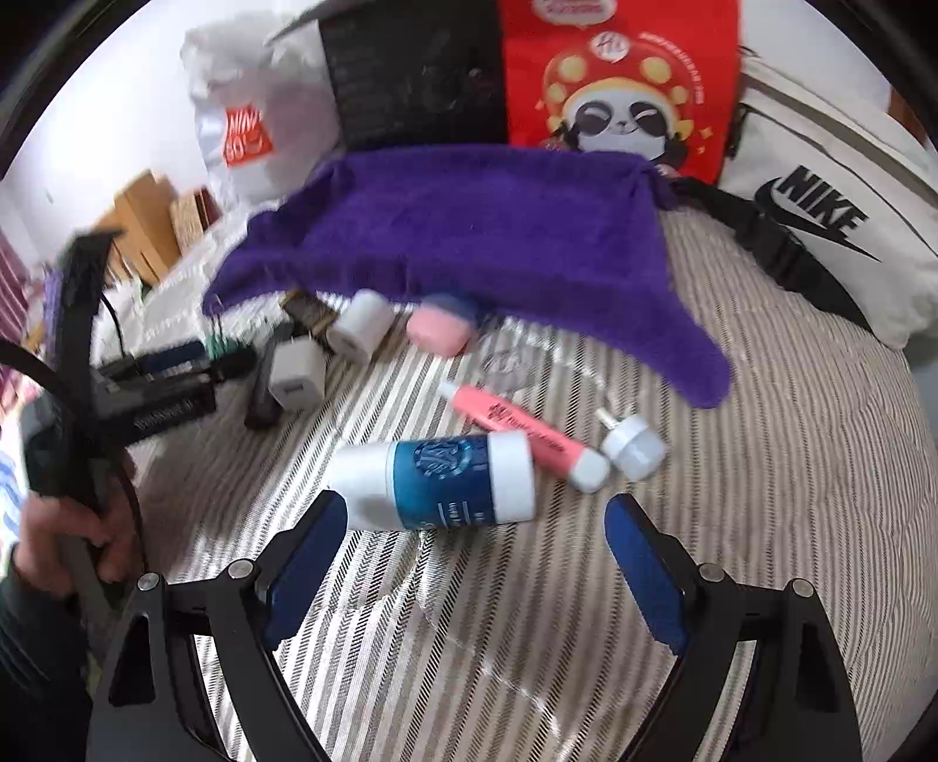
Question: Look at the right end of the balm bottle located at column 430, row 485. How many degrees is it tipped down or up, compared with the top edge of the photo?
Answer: 5 degrees up

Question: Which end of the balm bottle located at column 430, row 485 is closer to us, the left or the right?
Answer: the right end

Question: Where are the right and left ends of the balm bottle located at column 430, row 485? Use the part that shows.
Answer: column 533, row 473 and column 327, row 492

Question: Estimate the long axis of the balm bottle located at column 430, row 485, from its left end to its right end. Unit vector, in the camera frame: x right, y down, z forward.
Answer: x=0.98, y=-0.14, z=-0.12

